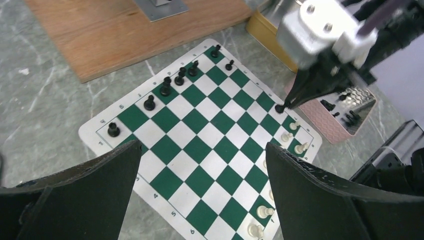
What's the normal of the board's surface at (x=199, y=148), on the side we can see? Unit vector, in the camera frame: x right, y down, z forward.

(0.33, -0.41, -0.85)

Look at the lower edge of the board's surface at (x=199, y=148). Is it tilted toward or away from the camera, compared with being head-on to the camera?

Toward

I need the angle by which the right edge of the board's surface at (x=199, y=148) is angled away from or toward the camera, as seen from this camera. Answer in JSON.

{"direction": "away", "degrees": 17}

